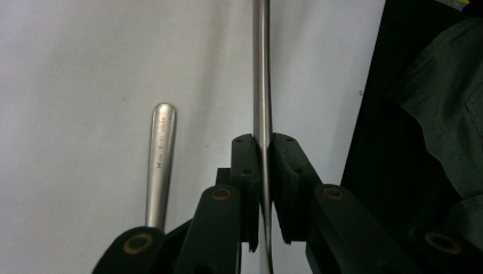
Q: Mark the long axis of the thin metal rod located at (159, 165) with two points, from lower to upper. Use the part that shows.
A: (155, 231) and (164, 103)
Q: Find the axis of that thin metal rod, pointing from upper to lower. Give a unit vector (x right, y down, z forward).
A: x=-0.04, y=0.99, z=-0.10
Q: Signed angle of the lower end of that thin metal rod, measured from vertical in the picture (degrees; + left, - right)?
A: 4
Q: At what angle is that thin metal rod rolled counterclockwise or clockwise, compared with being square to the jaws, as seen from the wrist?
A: 3 degrees clockwise
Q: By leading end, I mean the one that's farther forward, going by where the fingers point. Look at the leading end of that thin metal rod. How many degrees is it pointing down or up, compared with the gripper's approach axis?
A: 67 degrees up
